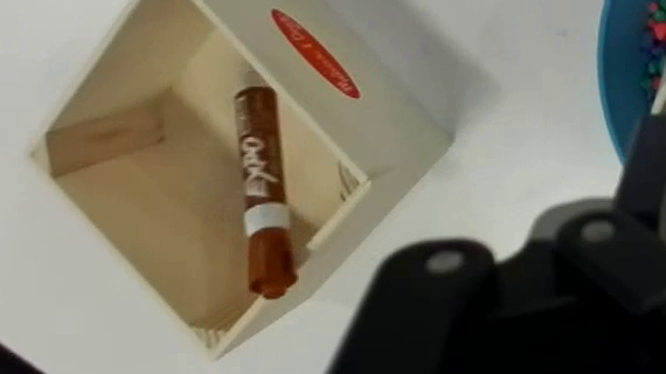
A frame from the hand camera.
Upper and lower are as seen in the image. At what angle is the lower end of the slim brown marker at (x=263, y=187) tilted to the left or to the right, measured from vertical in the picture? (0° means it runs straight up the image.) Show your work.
Ends: lower (x=273, y=299); upper (x=254, y=79)
Result: right by 5 degrees

